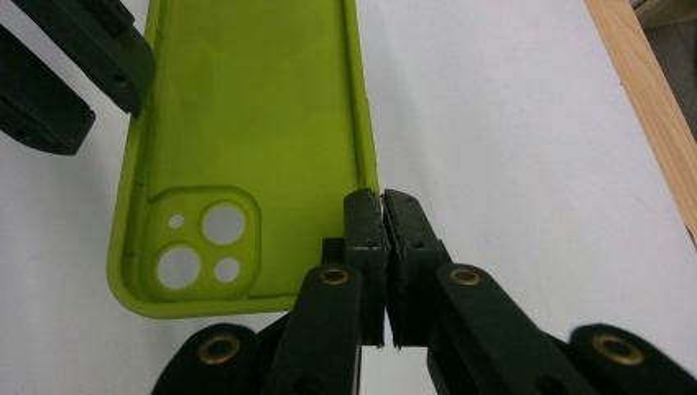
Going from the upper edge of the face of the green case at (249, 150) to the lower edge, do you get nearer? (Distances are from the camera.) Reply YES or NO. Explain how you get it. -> Normal (right, down, forward): (0.13, -0.32, -0.94)
Result: YES
